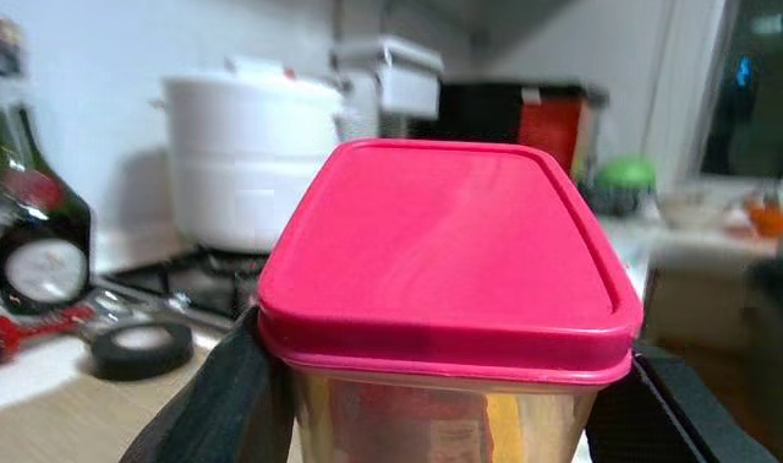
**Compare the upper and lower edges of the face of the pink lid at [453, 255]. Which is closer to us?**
lower

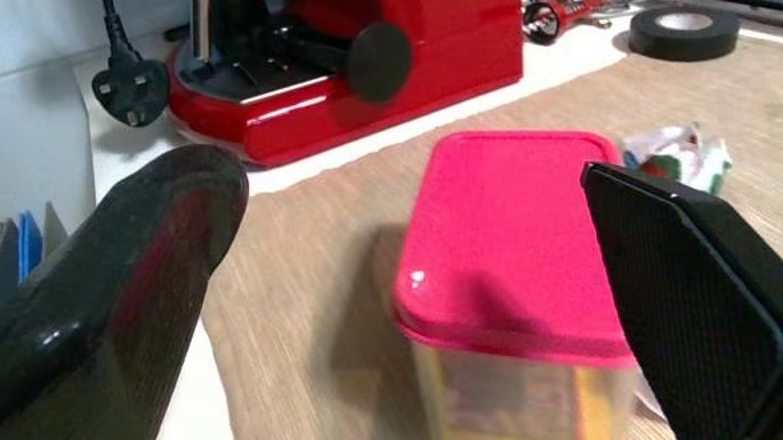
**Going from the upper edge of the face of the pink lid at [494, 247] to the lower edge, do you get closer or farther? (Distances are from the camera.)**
closer

